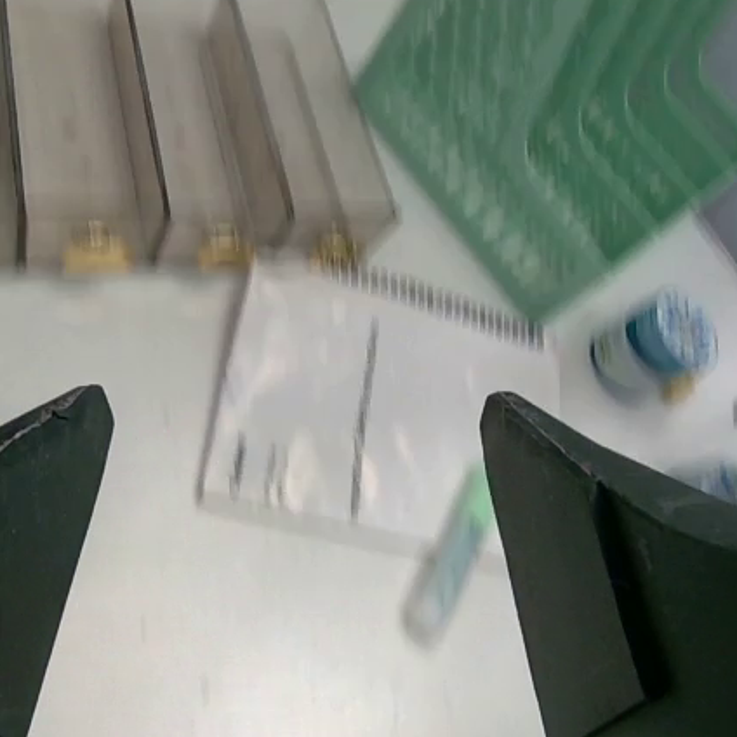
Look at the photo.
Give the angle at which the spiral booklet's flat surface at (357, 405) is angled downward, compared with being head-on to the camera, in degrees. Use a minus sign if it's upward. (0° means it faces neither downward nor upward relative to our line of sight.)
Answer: -15
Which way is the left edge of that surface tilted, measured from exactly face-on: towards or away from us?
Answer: Towards.
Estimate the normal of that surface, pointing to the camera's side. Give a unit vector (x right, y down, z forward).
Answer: (0.45, -0.29, -0.85)
